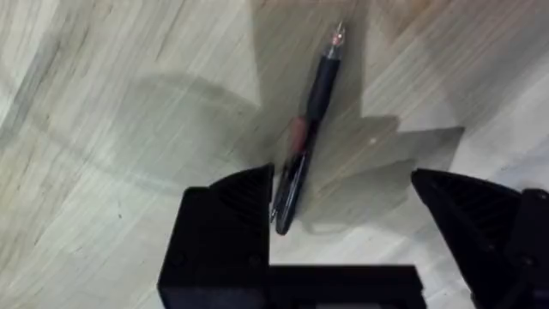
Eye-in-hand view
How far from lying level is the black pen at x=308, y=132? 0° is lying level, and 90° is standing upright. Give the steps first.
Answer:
Ends: upper x=343, y=23; lower x=276, y=232
Axis, lower to upper (right, down, forward): (0.23, -0.84, -0.48)
Up: (0.12, 0.52, -0.85)
Result: 0 deg
